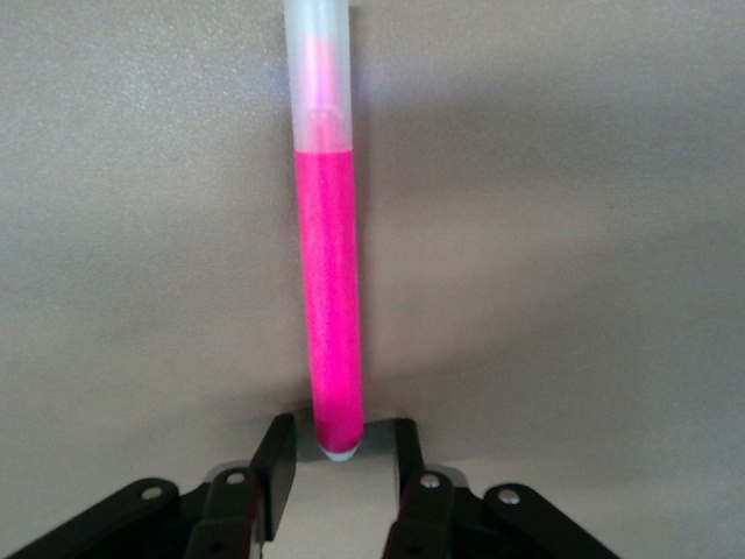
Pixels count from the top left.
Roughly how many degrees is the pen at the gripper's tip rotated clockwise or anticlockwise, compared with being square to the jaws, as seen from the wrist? Anticlockwise by 1°.
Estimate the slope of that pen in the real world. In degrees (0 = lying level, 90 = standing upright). 0°.
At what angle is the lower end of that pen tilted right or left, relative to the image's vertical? Right by 3°.
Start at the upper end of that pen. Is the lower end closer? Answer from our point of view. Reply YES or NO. NO
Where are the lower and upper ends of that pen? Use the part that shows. <341, 460> and <315, 0>
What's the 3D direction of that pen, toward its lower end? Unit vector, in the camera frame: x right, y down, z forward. [0.02, 0.94, 0.33]
